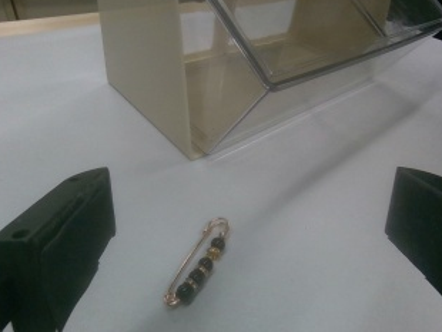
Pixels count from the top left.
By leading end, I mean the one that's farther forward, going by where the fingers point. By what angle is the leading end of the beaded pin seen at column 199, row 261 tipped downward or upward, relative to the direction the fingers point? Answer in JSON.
{"direction": "up", "degrees": 20}
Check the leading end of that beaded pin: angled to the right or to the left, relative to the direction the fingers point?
right
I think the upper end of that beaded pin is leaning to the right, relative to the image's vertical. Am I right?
yes
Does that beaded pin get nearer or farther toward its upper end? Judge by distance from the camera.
farther
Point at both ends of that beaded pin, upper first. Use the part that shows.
column 224, row 218 and column 172, row 308
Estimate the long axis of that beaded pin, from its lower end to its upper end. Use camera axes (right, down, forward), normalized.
(0.40, -0.56, 0.72)
